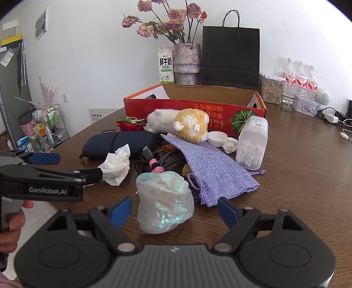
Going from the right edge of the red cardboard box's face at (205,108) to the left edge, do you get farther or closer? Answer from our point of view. farther
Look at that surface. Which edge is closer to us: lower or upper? upper
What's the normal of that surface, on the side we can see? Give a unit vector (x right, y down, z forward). x=-0.34, y=0.50, z=-0.79
